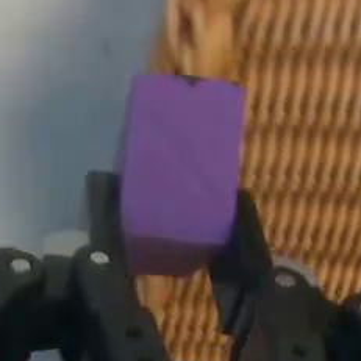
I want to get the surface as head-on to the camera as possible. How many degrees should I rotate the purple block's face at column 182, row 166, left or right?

turn it left by 12°

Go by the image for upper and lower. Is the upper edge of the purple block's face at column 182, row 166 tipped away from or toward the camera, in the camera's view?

away from the camera

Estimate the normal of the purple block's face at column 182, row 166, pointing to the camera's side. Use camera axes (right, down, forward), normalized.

(0.19, -0.39, -0.90)

